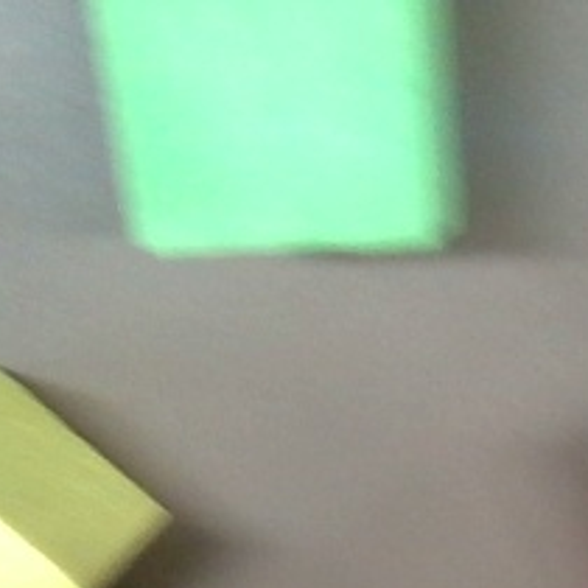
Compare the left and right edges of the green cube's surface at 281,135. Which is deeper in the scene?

left

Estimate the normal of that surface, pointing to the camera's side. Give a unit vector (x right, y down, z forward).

[-0.20, 0.14, -0.97]

